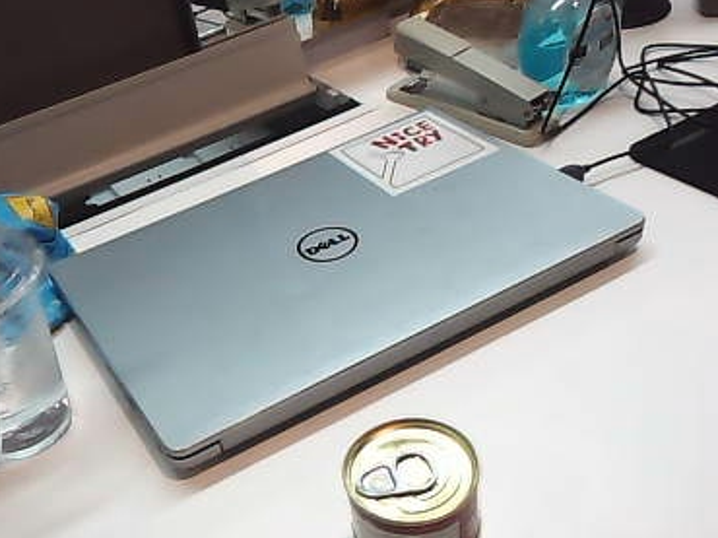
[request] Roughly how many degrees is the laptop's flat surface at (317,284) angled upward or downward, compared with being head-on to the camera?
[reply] 54 degrees up
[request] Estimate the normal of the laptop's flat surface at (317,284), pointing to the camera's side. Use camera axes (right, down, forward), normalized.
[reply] [-0.11, -0.82, -0.57]
